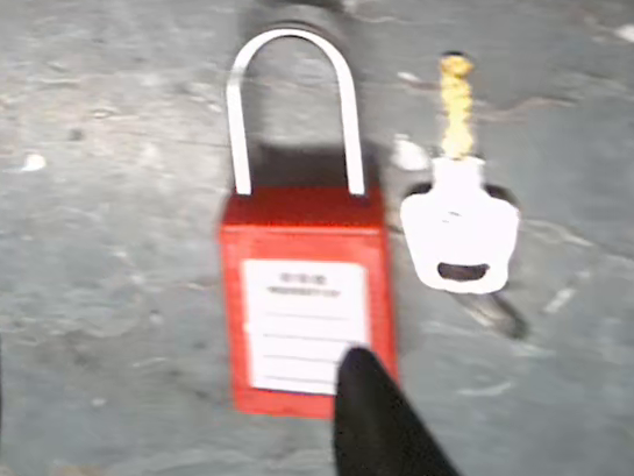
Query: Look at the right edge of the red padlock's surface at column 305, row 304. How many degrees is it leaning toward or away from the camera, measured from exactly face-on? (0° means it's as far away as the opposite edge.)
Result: 6° toward
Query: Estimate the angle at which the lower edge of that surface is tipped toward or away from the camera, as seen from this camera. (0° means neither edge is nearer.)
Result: 32° away
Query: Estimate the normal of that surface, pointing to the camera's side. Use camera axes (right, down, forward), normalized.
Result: (-0.07, 0.47, -0.88)
